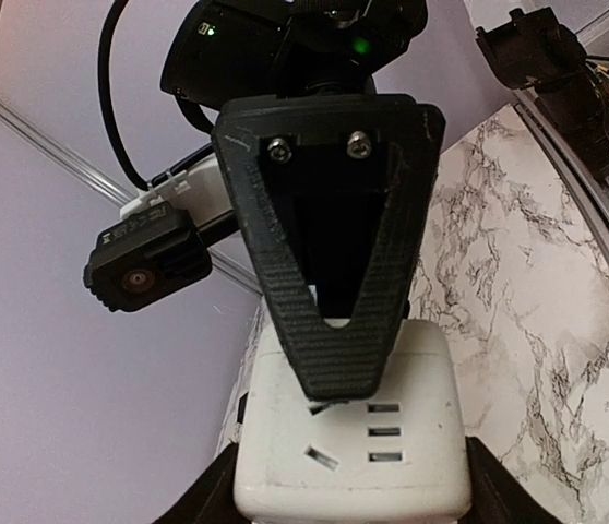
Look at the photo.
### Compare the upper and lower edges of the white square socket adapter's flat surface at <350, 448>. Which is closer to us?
lower

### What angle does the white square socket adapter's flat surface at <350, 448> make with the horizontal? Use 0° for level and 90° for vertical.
48 degrees

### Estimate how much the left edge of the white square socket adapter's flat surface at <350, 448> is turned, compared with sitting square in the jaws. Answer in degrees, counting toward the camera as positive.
1

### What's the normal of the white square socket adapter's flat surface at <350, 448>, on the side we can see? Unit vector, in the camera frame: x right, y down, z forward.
x=-0.09, y=-0.71, z=-0.69

